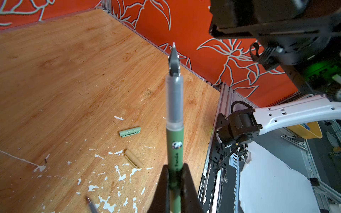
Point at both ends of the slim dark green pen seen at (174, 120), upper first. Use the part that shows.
(174, 43) and (175, 212)

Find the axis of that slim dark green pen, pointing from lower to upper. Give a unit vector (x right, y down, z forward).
x=-0.02, y=-0.97, z=-0.26

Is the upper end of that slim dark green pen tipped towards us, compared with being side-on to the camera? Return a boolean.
True

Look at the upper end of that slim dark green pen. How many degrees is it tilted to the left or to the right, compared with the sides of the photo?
Left by 1°.

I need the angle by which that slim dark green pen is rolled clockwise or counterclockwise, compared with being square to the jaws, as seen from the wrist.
CCW by 1°.

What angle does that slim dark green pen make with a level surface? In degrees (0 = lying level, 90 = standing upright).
43°.

